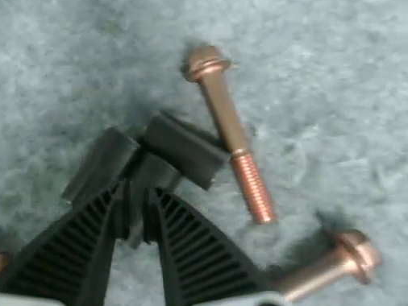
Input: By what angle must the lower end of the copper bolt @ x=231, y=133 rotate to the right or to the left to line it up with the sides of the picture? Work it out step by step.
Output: Ends: lower x=266, y=223; upper x=199, y=48
Result: turn it to the left by 21°
